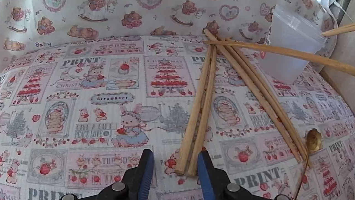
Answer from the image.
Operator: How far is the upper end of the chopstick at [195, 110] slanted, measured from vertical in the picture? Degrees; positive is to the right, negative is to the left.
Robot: 14
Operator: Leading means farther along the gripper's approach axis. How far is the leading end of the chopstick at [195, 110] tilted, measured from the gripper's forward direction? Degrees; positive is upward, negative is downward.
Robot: 36
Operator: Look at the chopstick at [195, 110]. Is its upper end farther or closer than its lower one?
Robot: Farther.
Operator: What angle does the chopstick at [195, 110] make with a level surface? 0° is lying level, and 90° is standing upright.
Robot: 0°.
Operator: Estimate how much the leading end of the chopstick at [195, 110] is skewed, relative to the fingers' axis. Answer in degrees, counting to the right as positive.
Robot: 19
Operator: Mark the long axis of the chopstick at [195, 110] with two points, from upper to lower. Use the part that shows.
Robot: [210, 44] and [178, 174]
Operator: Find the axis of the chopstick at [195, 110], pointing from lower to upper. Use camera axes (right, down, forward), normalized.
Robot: (0.25, -0.71, 0.66)
